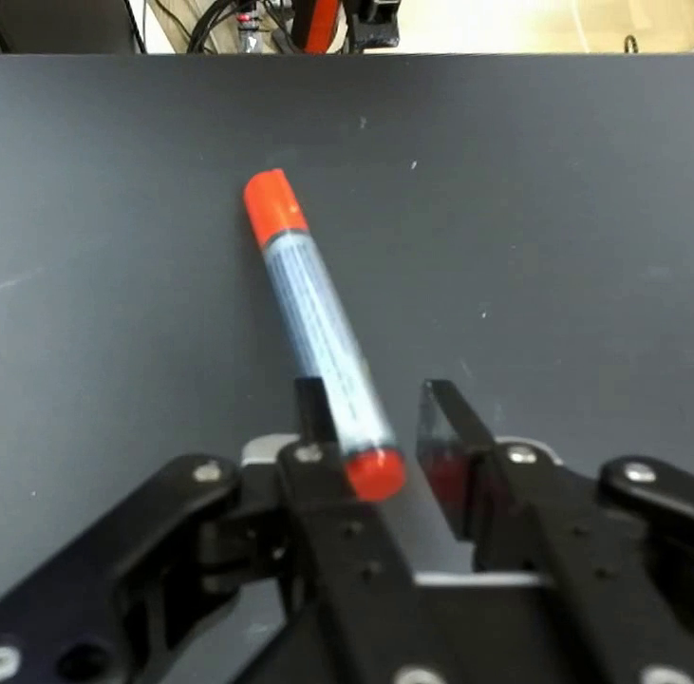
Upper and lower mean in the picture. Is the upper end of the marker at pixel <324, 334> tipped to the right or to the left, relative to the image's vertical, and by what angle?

left by 21°

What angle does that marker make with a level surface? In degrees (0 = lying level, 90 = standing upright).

24°

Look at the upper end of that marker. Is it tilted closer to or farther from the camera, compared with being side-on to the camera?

farther

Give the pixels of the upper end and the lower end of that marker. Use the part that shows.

<261, 172> and <388, 497>

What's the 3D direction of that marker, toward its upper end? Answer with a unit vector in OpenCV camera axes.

x=-0.29, y=-0.71, z=0.64

